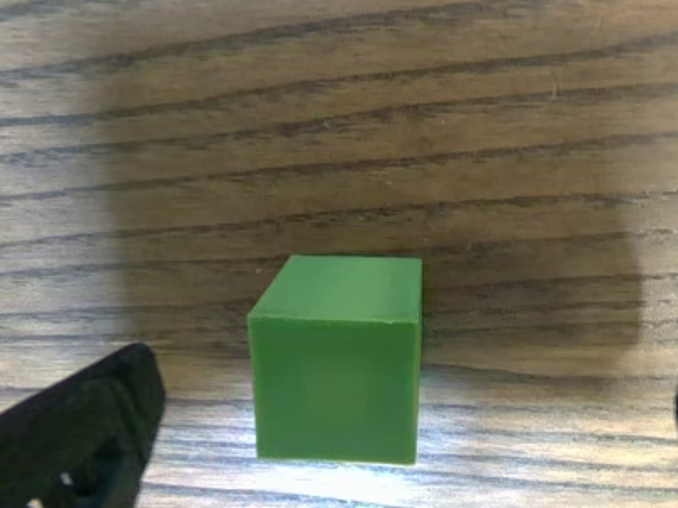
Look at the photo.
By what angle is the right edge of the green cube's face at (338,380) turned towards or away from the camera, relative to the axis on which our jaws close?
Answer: 0 deg
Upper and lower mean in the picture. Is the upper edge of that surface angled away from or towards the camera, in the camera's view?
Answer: towards
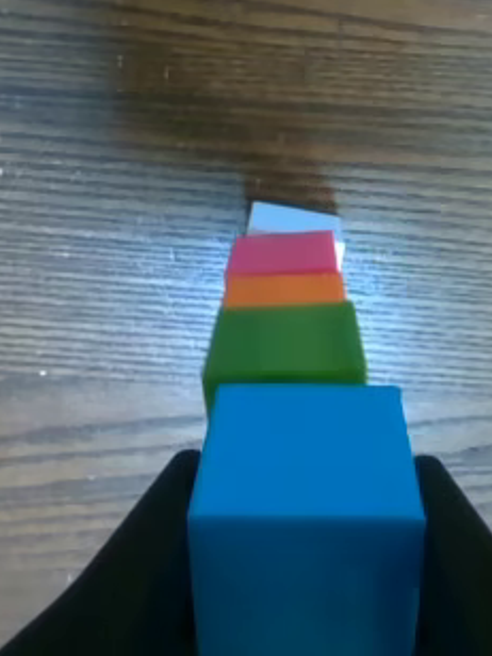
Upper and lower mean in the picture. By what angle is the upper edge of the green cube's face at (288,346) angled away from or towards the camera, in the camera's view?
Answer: 56 deg away
